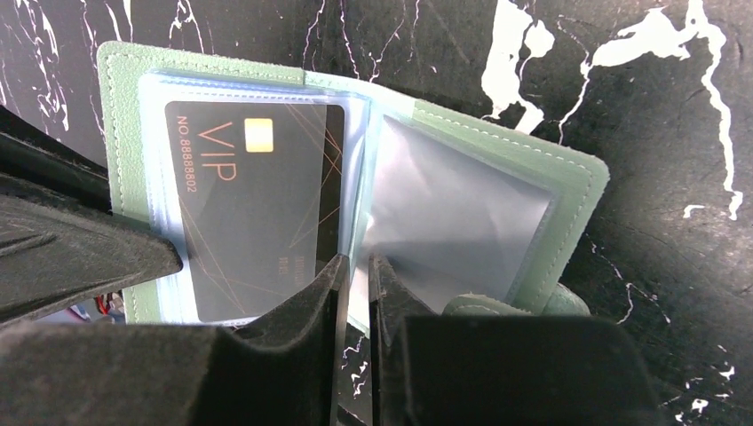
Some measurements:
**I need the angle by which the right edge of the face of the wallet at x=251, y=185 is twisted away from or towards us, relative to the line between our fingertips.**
12 degrees away.

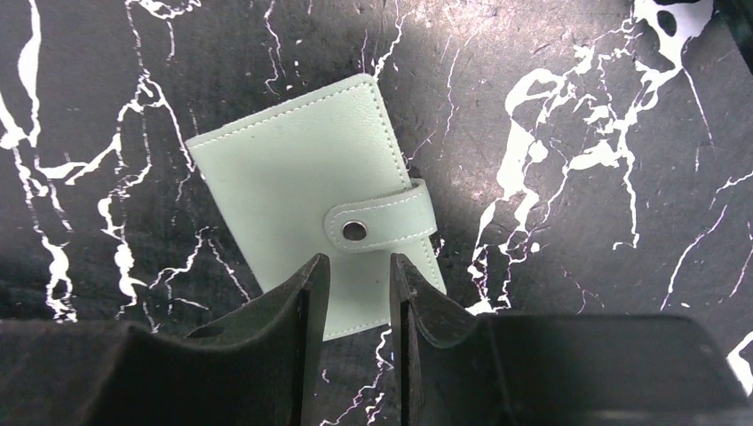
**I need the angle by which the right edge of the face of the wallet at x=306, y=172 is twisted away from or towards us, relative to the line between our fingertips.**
6 degrees towards.

